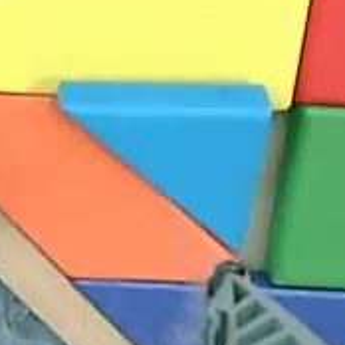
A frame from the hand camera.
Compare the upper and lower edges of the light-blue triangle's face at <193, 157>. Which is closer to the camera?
upper
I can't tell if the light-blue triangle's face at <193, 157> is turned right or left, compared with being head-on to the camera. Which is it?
right
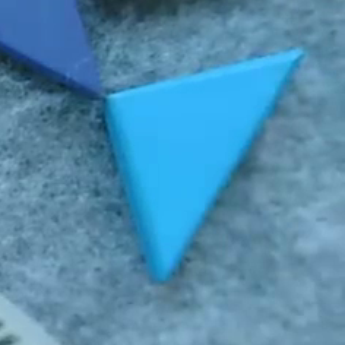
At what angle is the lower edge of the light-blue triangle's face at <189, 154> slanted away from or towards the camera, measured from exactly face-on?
2 deg towards
